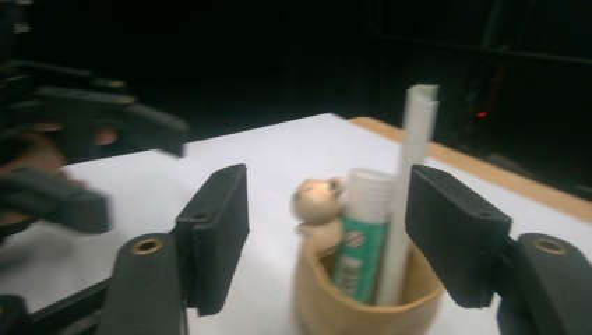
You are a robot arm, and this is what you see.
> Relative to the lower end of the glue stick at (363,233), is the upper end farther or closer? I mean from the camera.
Closer
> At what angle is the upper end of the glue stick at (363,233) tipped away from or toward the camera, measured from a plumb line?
18 deg away from the camera
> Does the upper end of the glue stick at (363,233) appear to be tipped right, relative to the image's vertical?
Yes
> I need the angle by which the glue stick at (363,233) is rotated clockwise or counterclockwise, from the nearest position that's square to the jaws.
6 deg clockwise
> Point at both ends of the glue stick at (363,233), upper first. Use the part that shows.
(373,170) and (353,300)
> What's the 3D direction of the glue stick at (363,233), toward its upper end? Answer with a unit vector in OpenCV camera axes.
x=0.10, y=-0.98, z=-0.17
